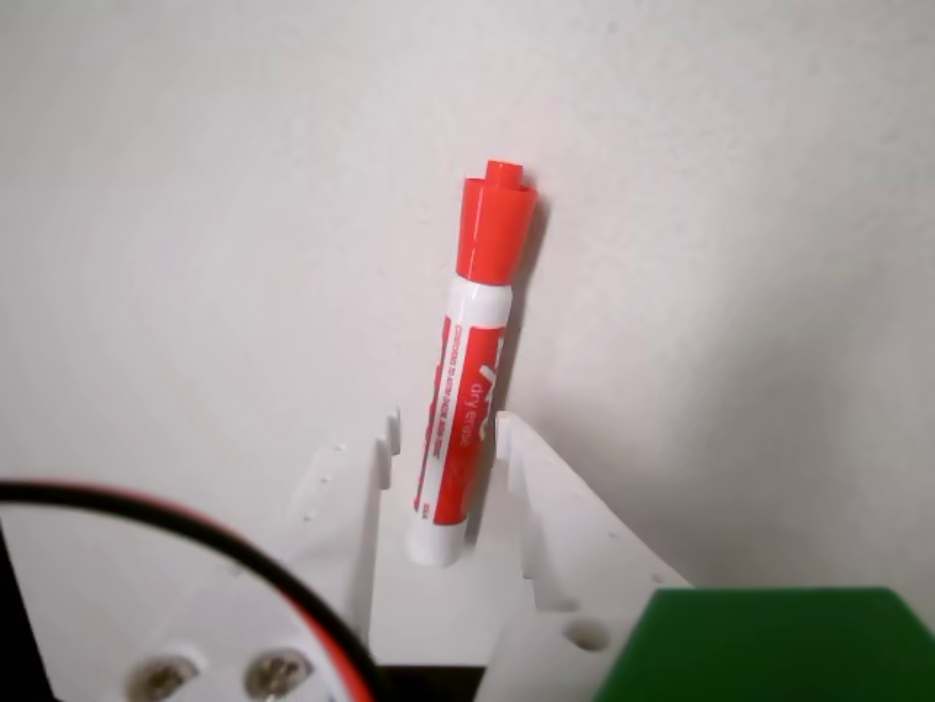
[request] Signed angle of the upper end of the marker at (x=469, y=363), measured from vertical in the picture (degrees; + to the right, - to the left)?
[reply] 11
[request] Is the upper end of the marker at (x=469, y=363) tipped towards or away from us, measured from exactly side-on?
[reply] Towards us.
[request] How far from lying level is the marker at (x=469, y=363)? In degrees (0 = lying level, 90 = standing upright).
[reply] 0 deg.
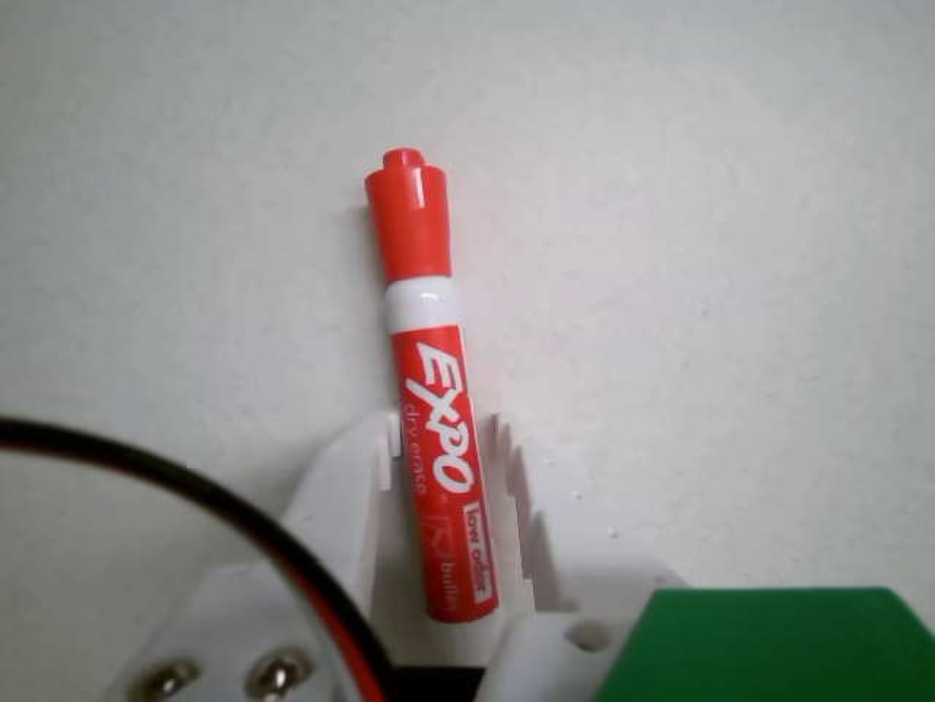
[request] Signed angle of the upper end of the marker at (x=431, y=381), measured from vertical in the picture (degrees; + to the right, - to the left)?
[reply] -9
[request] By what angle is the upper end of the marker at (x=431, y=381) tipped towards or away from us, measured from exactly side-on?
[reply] 5 deg towards us.
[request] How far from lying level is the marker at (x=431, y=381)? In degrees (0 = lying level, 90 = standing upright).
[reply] 0 deg.
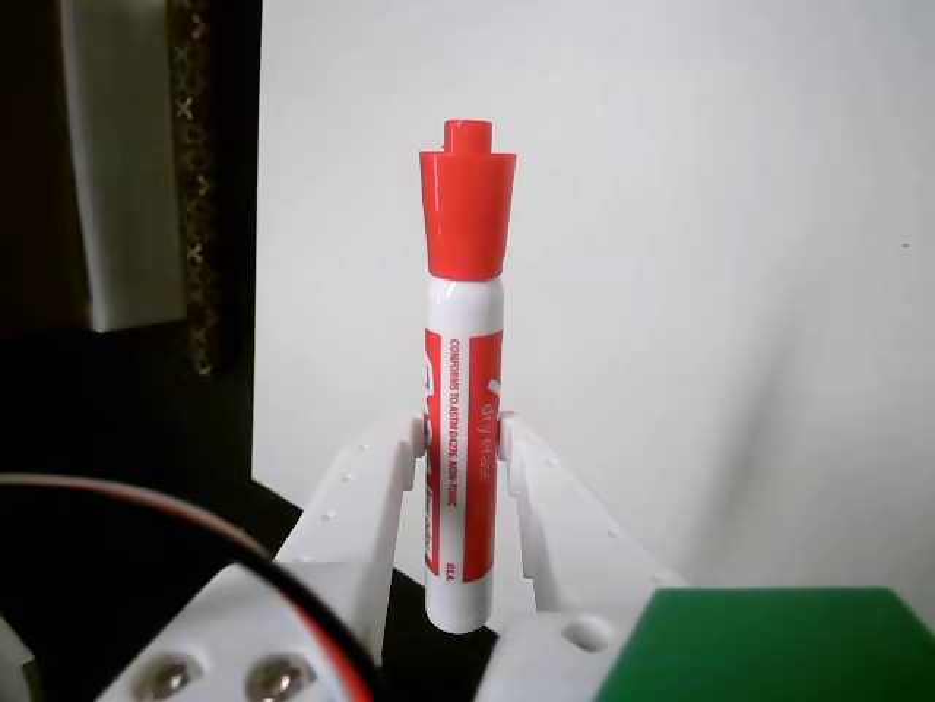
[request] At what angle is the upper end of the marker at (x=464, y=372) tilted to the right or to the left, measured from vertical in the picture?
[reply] 1 deg to the right.
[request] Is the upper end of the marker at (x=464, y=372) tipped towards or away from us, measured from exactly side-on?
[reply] Towards us.
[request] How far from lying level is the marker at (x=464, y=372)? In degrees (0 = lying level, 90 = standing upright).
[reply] 3 deg.
